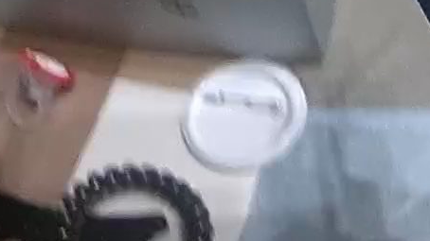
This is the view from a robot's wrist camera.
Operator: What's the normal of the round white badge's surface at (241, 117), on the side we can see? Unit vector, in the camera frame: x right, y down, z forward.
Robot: x=-0.31, y=-0.26, z=-0.91
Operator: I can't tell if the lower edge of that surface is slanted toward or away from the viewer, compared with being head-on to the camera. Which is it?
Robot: Toward.
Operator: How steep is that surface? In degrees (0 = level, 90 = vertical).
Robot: 6 degrees.
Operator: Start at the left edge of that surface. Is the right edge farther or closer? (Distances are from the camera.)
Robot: Closer.
